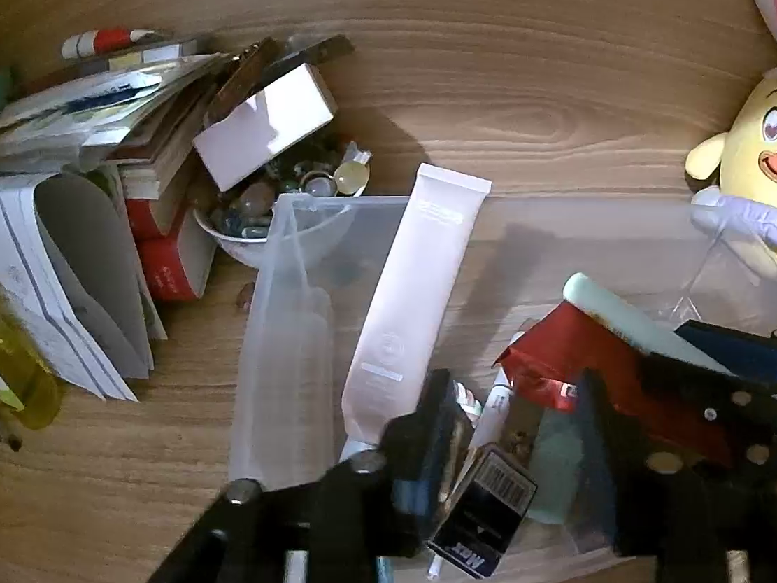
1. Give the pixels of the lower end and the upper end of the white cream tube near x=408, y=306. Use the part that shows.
x=363, y=444 and x=460, y=169
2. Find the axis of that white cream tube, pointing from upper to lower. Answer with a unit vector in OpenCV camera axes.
[-0.35, 0.92, -0.18]
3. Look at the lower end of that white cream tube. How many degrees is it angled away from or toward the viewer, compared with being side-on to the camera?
Toward by 11 deg.
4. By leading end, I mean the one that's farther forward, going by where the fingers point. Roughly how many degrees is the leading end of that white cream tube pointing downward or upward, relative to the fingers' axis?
Up by 56 deg.
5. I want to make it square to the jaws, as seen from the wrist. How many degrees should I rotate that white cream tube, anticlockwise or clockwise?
Turn it anticlockwise by 19 deg.
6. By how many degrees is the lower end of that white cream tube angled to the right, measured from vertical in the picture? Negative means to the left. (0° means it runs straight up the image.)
-19
